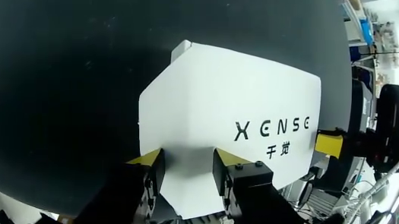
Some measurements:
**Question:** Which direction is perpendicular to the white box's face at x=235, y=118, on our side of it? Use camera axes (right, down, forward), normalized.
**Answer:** x=0.37, y=0.12, z=-0.92

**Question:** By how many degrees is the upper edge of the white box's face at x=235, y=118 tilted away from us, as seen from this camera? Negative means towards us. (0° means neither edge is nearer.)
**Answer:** -11

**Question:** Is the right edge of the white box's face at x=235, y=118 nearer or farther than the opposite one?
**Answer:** Farther.

